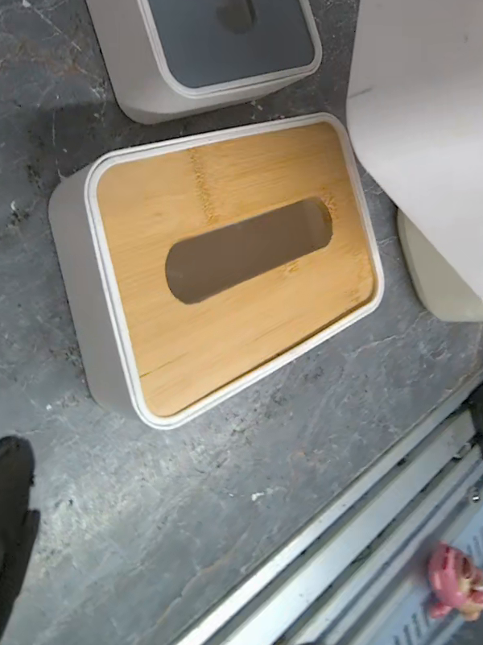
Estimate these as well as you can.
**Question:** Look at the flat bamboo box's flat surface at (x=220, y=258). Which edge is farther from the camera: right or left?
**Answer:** right

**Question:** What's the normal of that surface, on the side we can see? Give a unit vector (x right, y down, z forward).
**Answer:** [0.57, 0.01, -0.82]

